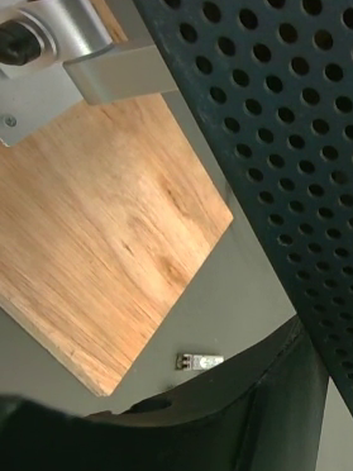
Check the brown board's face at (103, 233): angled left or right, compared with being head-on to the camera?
right

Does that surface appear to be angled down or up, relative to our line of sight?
up

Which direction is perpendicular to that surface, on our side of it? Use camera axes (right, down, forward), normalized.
[0.74, -0.13, -0.66]

